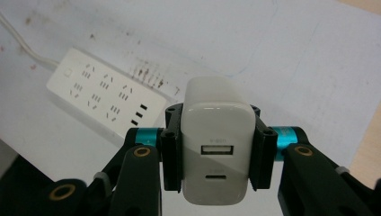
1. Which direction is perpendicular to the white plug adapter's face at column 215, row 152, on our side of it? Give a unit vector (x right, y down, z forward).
x=-0.01, y=0.35, z=-0.94
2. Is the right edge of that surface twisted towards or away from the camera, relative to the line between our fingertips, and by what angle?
towards by 1°
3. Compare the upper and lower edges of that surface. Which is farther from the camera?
lower
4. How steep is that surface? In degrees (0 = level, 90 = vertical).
33°
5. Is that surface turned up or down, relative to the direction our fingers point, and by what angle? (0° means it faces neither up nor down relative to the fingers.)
down by 2°
